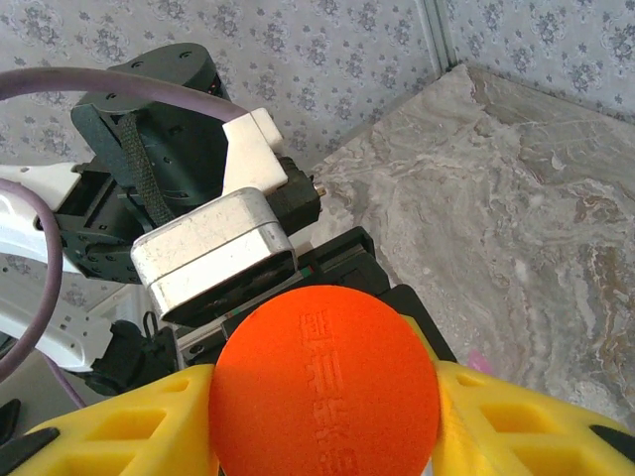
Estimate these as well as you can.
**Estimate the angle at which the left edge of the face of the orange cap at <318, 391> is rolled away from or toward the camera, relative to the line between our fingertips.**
Away by 1°

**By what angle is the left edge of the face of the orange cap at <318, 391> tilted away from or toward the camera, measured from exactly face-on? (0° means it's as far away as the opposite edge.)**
Away by 2°

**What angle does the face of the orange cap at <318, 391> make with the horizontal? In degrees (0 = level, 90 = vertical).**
29°

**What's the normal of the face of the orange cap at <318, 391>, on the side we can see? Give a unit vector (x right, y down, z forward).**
(-0.04, -0.38, -0.92)

